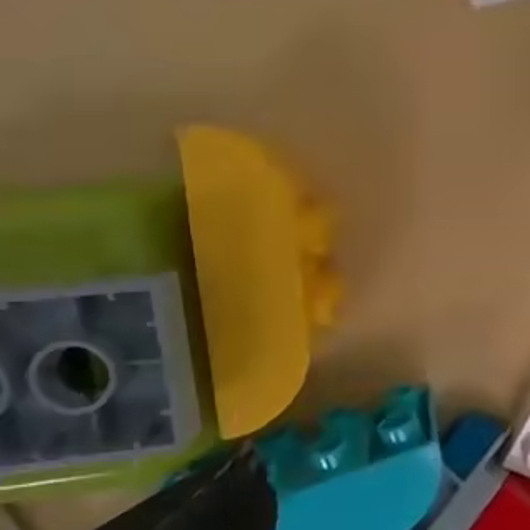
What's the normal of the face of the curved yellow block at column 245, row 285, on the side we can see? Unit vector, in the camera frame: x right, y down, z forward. x=-0.08, y=0.16, z=-0.98
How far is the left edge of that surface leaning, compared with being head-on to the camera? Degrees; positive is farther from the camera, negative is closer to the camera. 6
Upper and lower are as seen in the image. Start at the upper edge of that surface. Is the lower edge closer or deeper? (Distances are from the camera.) deeper
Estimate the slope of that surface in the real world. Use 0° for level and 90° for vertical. 7°
